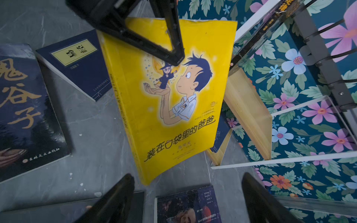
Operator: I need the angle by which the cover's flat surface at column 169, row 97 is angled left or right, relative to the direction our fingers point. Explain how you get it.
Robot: Normal (right, down, forward): x=0.48, y=0.49, z=-0.73
Fingers: x=0.04, y=-0.48, z=0.88
Result: Right by 31 degrees
